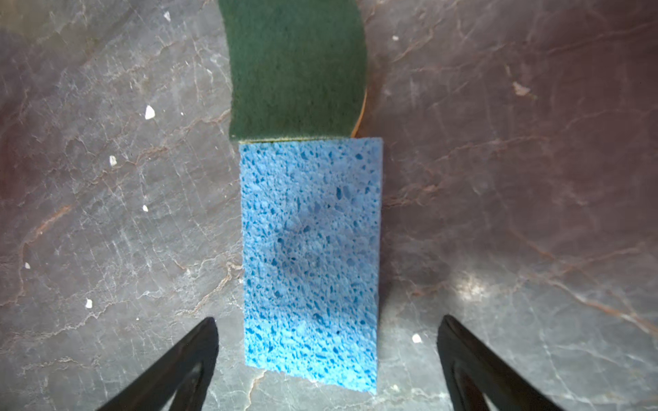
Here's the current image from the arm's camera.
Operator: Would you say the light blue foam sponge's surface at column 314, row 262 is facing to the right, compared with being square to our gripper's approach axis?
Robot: nope
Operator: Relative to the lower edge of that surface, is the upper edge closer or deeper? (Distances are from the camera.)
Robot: closer
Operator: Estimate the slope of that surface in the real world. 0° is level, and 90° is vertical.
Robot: 0 deg
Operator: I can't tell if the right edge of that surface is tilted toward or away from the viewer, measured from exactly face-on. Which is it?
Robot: toward the viewer
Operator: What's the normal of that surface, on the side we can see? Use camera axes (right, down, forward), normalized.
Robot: (-0.24, 0.09, -0.97)
